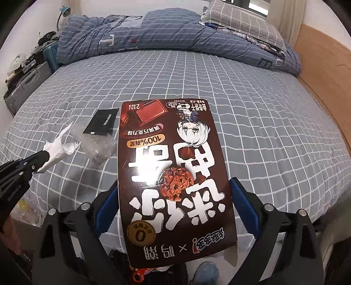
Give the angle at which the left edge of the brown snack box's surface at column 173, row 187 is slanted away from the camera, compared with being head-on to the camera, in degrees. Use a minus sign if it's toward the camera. -7
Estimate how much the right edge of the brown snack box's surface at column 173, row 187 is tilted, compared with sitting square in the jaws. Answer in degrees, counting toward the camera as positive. -9
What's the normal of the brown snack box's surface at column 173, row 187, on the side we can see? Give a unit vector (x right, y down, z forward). x=0.14, y=-0.45, z=-0.88
